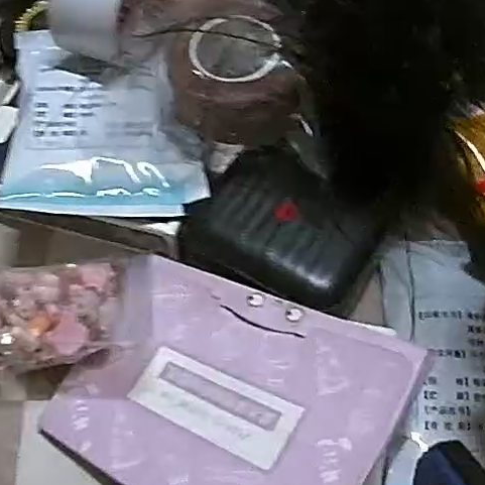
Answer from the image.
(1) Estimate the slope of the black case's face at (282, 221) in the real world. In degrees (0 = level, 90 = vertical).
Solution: 2°
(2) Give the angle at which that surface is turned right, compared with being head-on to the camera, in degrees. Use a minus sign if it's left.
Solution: -1
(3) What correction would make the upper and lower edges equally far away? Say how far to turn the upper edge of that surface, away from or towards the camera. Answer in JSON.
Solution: {"turn": "towards", "degrees": 27}
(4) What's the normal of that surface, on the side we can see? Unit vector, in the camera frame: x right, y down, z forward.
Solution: [-0.07, -0.43, -0.90]
